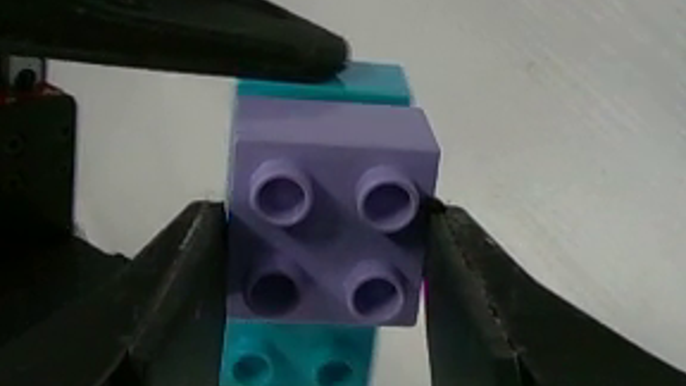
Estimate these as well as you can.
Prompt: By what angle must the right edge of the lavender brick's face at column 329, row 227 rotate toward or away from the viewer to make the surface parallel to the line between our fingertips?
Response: Turn it 1 deg toward the viewer

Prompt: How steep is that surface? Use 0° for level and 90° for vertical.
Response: 43 deg

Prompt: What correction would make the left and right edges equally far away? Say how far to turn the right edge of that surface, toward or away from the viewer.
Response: 0 deg

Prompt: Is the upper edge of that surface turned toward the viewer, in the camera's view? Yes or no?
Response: Yes

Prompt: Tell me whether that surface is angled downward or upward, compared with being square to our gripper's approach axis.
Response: Upward

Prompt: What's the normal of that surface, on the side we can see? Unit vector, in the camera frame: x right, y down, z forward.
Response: x=0.02, y=0.36, z=-0.93

